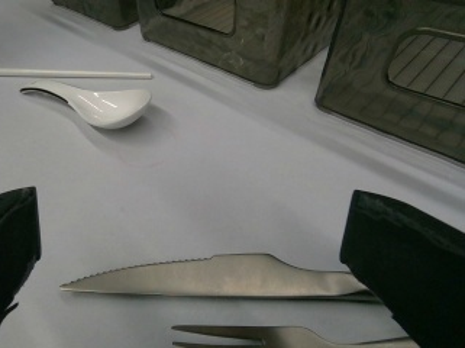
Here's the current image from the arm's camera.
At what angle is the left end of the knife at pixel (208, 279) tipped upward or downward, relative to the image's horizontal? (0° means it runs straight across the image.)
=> 1° down
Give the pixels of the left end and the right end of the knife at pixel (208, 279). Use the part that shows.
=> (62, 281) and (374, 277)
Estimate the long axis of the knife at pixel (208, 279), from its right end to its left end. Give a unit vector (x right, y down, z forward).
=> x=-0.99, y=0.06, z=-0.09
